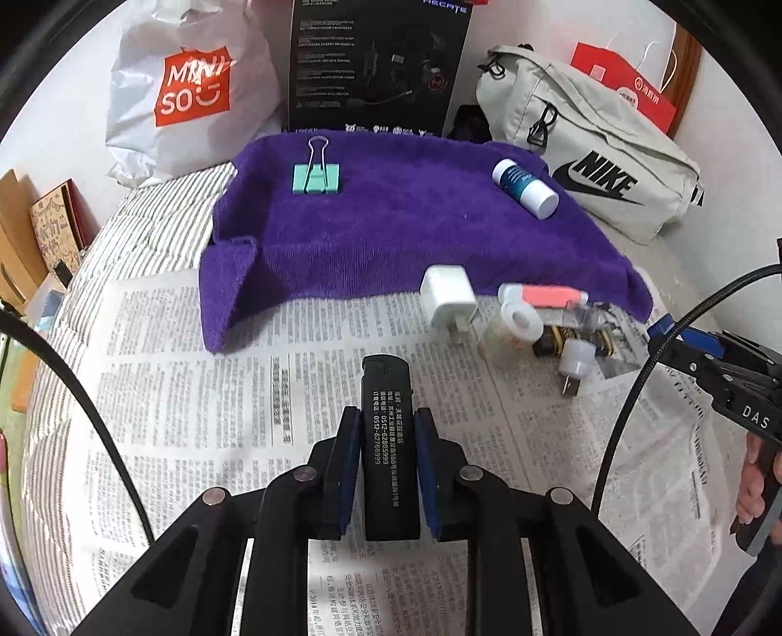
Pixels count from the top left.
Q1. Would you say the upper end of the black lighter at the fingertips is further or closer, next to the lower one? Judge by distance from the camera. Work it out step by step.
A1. Ends: upper 384,354; lower 393,541
Axis, lower to upper (right, down, forward): x=-0.05, y=-0.76, z=0.65
Result: further

